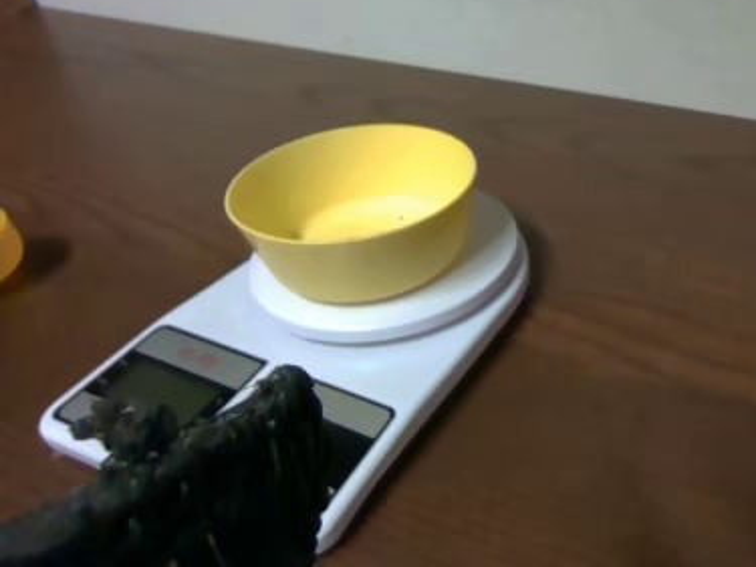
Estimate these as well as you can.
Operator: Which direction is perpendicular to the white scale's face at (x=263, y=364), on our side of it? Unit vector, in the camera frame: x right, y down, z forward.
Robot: [-0.24, -0.73, -0.64]
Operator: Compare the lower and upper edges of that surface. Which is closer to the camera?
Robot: the lower edge
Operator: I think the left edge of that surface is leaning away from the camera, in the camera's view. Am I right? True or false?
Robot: true
